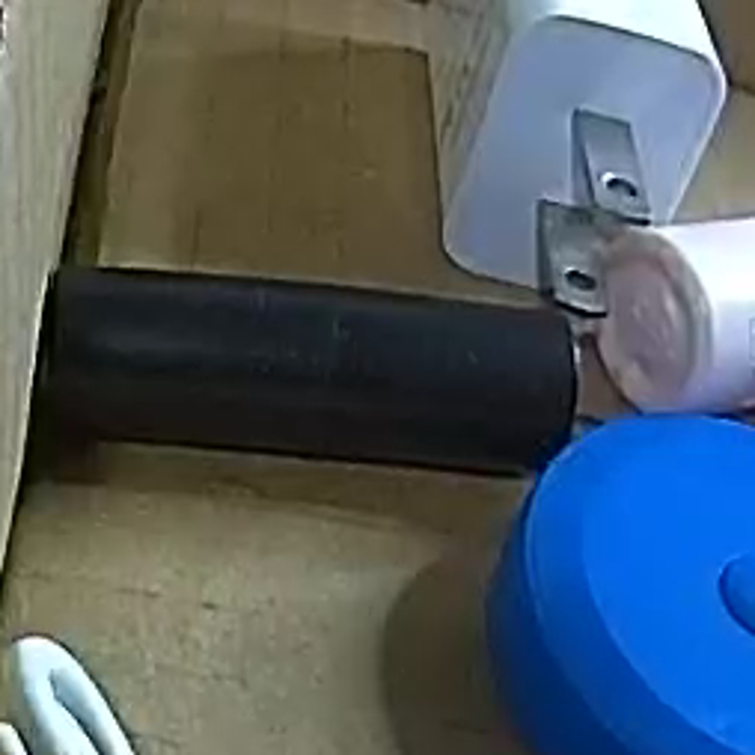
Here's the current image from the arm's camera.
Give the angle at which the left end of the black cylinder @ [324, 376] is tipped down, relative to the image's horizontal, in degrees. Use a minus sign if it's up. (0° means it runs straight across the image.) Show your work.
Ends: left [38, 352]; right [608, 409]
Result: -6
